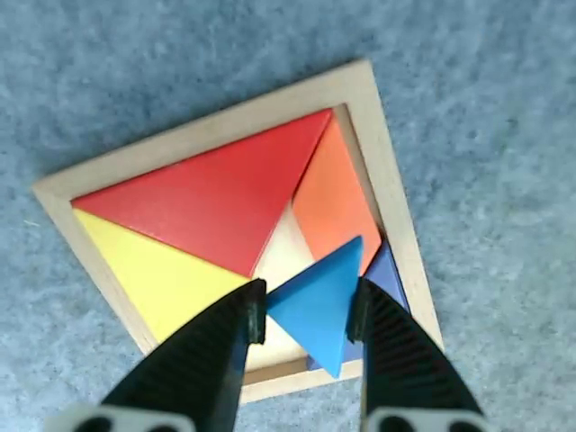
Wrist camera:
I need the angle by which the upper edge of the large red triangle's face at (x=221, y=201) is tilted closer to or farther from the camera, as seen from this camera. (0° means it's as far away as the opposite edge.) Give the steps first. Normal (right, down, forward): (-0.05, 0.42, -0.91)
Result: 23° closer
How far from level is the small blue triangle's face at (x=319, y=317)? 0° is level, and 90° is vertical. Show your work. Normal (right, down, forward): (0.04, 0.37, -0.93)
Up: (-0.05, 0.42, -0.91)
Result: 6°
